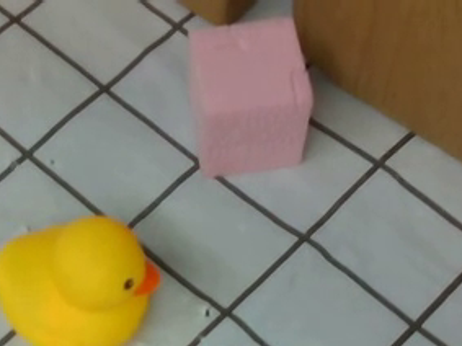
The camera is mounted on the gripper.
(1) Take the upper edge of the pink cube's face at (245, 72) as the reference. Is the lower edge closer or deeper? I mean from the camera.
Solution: closer
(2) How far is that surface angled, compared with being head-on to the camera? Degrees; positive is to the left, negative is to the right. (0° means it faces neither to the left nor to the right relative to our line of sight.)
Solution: -4
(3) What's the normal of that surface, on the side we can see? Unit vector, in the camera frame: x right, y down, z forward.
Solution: (0.04, -0.57, -0.82)
